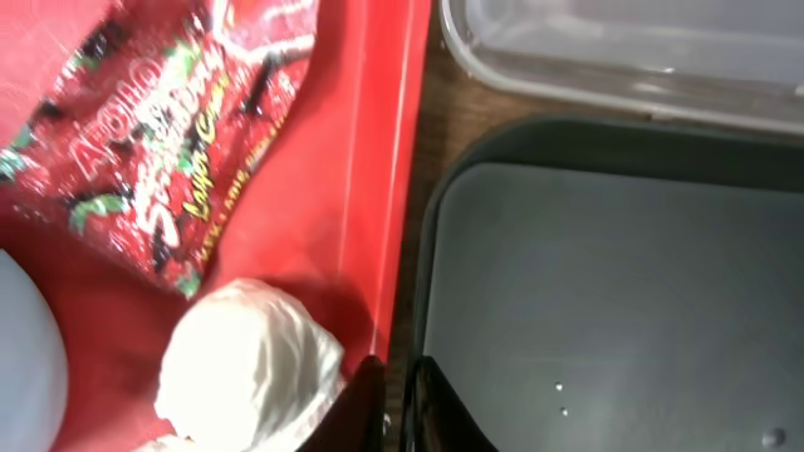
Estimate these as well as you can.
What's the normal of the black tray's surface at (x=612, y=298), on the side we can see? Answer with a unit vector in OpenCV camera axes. [0.08, 0.15, -0.99]
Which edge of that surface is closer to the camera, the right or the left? left
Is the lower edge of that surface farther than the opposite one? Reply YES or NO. YES
